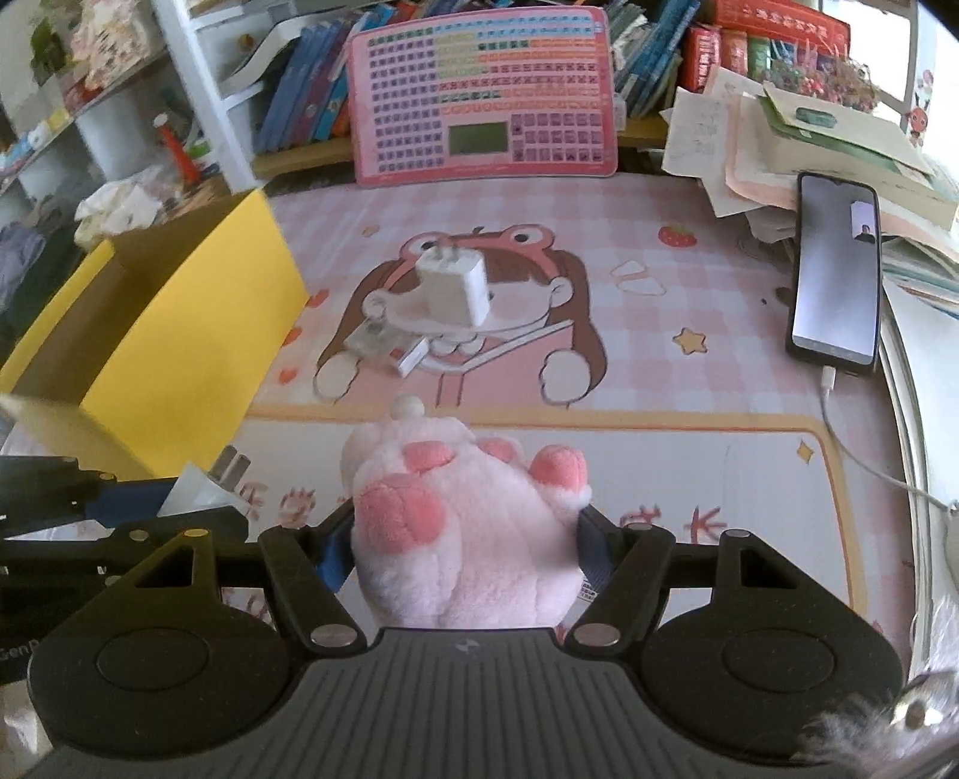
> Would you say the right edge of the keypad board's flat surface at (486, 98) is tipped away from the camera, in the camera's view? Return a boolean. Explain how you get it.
Normal (right, down, forward): (-0.20, 0.46, -0.86)
Result: False
